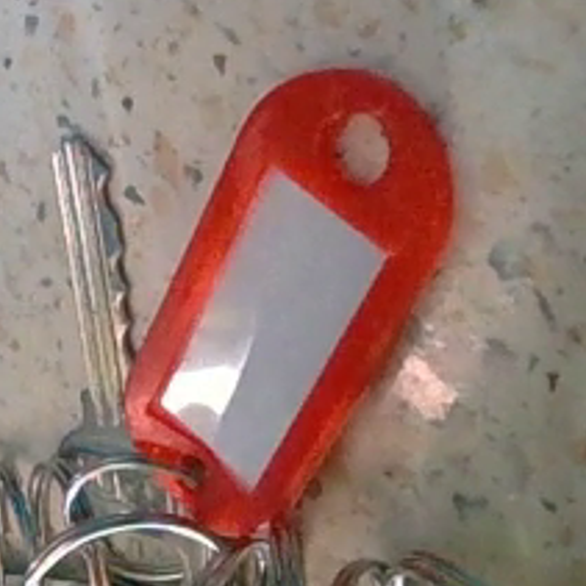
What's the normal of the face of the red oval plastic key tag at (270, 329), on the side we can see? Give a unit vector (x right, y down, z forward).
(-0.57, 0.22, -0.79)
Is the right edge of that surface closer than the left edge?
yes
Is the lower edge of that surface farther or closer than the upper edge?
farther
